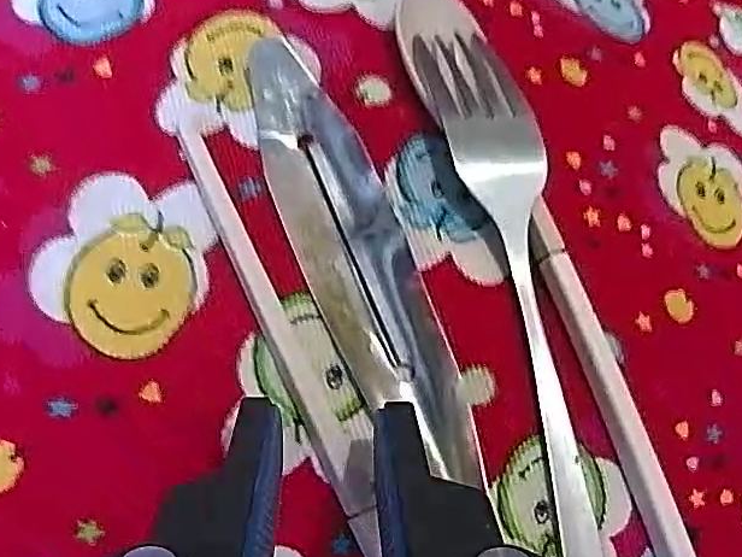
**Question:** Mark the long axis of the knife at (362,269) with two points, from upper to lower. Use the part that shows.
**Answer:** (252,44) and (471,493)

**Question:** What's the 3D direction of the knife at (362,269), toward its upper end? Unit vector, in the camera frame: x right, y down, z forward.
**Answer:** [-0.42, -0.86, 0.27]

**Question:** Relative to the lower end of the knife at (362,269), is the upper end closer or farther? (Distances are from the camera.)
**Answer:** Farther

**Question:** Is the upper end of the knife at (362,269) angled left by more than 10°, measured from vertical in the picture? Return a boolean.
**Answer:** True

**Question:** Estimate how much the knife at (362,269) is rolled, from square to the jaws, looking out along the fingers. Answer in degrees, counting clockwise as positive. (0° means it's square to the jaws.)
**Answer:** -30

